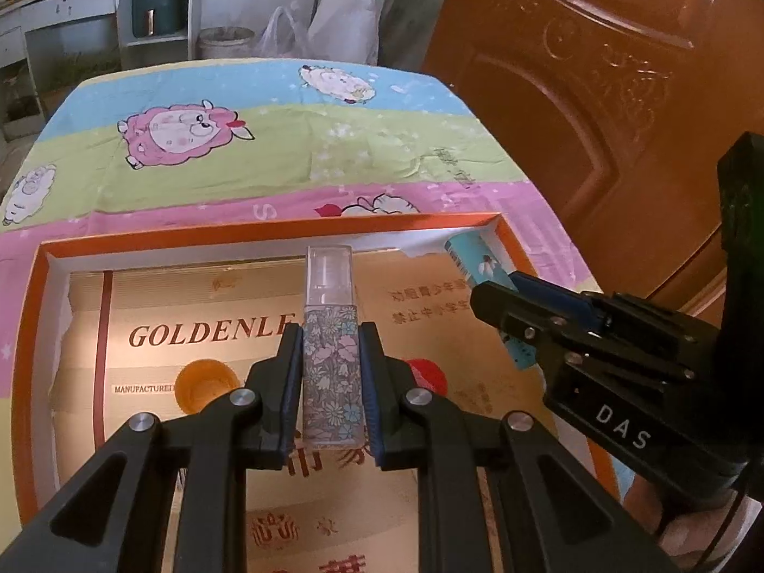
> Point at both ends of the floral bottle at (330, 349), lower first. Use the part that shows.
(334, 453) and (327, 245)
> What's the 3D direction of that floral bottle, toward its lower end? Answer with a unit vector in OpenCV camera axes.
(0.12, 0.85, -0.52)
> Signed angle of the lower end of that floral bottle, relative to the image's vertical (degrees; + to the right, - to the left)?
2
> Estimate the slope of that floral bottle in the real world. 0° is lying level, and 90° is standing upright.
0°
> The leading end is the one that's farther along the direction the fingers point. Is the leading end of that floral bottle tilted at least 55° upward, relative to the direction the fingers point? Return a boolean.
false
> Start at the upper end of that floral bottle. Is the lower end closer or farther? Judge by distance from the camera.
closer
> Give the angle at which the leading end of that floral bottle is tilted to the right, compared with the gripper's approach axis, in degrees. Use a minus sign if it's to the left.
-2
